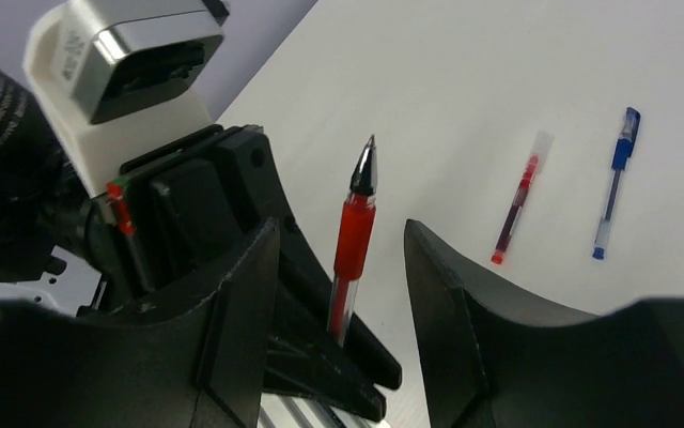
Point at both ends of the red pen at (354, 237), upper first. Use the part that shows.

(371, 136) and (335, 344)

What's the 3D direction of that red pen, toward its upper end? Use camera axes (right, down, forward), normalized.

x=0.11, y=-0.77, z=-0.63

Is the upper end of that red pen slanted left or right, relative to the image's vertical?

right

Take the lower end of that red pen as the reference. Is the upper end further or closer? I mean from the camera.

closer

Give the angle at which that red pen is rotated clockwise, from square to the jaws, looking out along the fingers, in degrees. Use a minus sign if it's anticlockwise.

8

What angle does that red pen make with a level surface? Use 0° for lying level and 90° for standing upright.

48°

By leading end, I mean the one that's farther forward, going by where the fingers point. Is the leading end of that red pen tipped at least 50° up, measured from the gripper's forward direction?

yes

